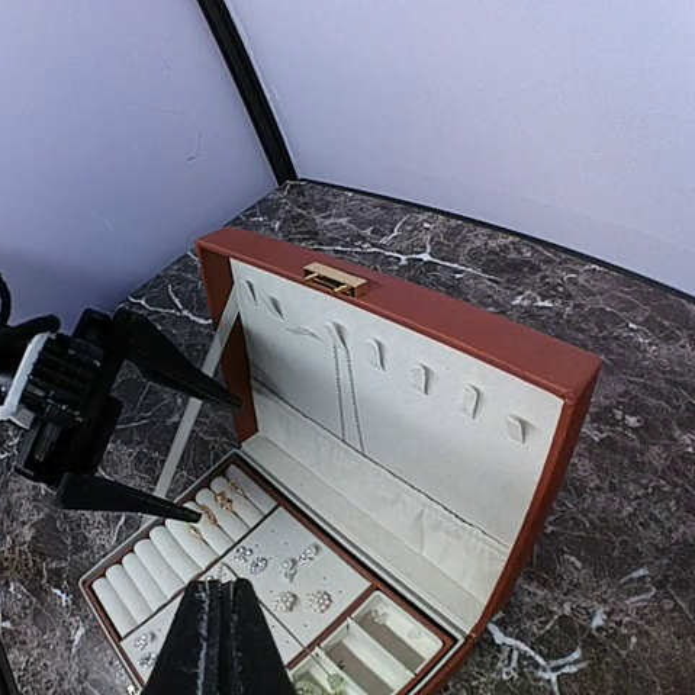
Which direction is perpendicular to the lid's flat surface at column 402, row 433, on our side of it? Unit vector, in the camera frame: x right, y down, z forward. [-0.69, 0.42, -0.59]
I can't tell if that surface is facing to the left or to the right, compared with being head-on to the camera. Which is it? to the left
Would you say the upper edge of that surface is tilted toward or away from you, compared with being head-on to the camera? toward me
